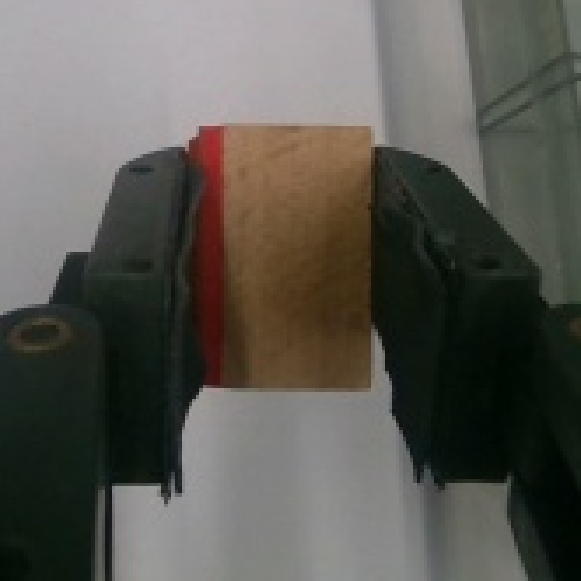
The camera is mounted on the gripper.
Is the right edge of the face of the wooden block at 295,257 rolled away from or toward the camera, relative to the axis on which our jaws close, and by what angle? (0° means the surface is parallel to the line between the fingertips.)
2° away from the camera
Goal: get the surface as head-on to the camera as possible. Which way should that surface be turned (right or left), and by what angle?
turn it 8° left
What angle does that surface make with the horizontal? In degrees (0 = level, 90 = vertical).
14°
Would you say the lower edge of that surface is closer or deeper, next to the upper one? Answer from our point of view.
deeper
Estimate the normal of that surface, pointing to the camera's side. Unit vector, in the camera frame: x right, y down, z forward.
(0.13, 0.19, -0.97)
